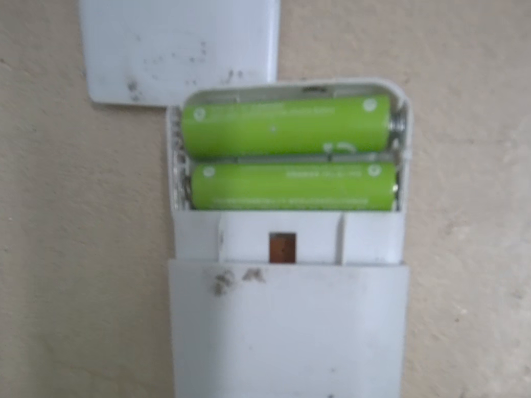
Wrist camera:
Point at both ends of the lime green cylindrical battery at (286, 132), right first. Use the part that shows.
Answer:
(392, 127) and (182, 136)
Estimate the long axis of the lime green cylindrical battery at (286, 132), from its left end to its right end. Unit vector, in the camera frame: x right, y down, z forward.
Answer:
x=0.98, y=-0.02, z=-0.18
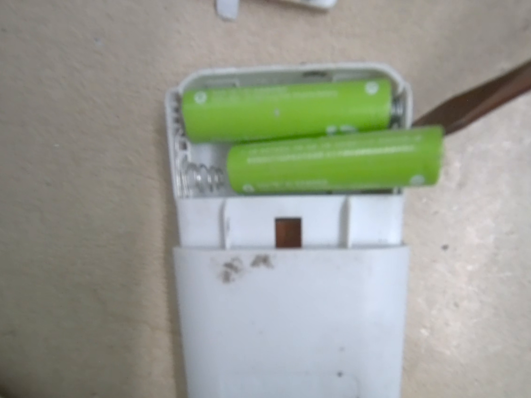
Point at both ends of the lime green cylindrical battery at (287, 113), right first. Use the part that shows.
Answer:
(392, 106) and (183, 121)
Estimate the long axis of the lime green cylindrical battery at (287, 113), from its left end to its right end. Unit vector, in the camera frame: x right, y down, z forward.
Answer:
x=0.99, y=-0.06, z=-0.12
